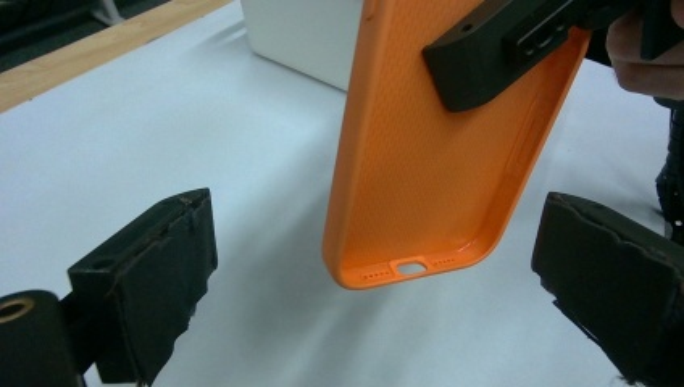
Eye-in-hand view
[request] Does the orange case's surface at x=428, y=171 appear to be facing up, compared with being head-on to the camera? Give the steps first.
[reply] Normal (right, down, forward): x=0.40, y=0.48, z=-0.78
Result: no
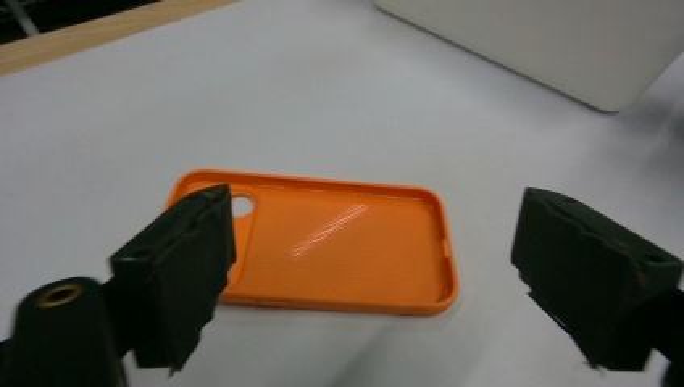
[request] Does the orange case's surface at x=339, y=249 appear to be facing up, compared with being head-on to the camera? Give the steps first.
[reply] Normal (right, down, forward): x=0.07, y=-0.62, z=-0.78
Result: yes
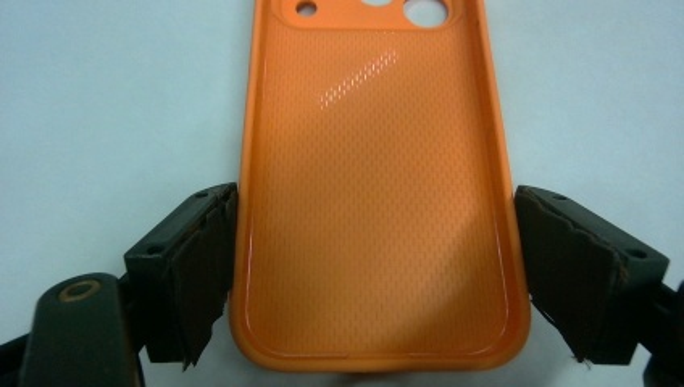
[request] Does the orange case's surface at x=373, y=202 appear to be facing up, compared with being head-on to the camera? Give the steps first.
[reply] Normal (right, down, forward): x=-0.03, y=-0.28, z=-0.96
Result: yes
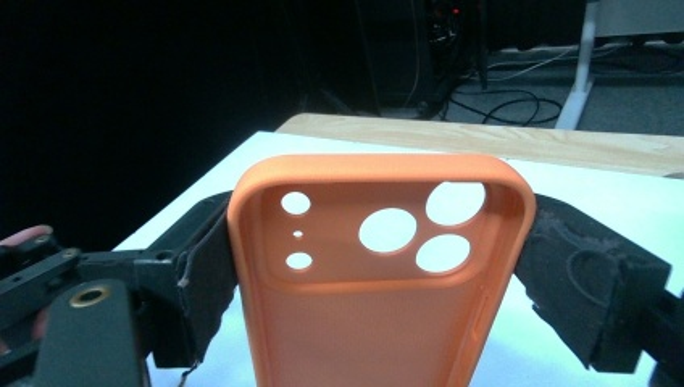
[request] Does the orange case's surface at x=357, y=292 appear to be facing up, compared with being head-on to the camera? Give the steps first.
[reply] Normal (right, down, forward): x=0.03, y=0.41, z=-0.91
Result: no
